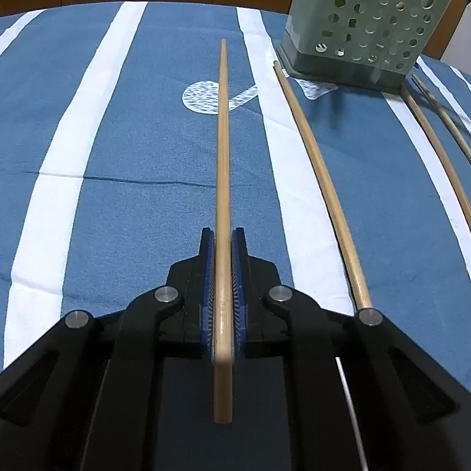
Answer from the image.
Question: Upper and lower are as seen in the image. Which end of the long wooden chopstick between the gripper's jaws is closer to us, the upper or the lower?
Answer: lower

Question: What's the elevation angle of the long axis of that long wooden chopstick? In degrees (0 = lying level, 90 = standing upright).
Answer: 2°

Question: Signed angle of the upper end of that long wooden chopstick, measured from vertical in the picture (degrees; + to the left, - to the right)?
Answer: 0

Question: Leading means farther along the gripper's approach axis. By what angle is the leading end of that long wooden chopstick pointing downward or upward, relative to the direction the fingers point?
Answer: 34° up

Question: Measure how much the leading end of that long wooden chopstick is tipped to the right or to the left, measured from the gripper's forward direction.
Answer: 0°

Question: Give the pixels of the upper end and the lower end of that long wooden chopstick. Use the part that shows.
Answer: <223, 39> and <223, 423>

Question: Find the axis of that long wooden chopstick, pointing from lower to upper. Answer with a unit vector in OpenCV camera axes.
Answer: [-0.02, -0.89, 0.45]

